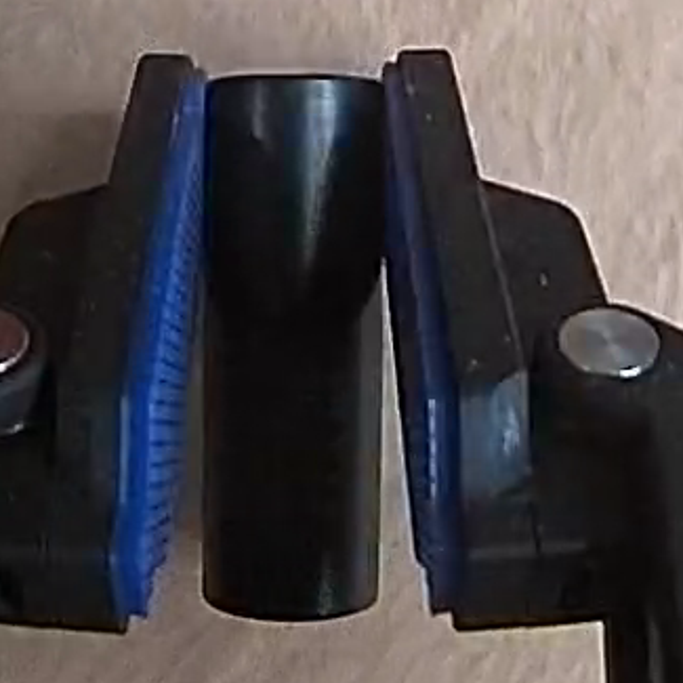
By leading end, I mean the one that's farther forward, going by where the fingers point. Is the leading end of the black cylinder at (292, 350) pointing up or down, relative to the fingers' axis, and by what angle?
59 degrees up

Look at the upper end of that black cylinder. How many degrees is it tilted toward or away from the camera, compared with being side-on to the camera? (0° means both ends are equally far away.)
10 degrees toward

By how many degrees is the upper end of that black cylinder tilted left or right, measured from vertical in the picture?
1 degree right

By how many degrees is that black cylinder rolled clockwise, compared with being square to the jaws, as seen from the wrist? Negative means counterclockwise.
1

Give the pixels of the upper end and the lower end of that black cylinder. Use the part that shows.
(296, 76) and (287, 621)

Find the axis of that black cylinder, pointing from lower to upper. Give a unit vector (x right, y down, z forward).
x=0.01, y=-0.99, z=-0.16

